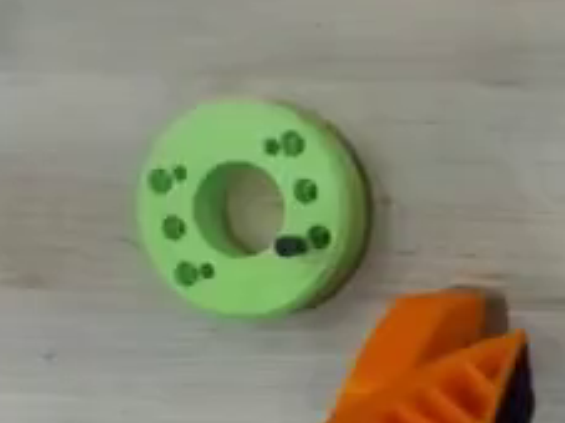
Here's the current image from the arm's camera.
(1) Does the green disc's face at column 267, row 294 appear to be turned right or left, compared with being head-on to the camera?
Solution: left
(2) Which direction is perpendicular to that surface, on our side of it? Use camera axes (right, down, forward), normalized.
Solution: [-0.49, -0.04, -0.87]
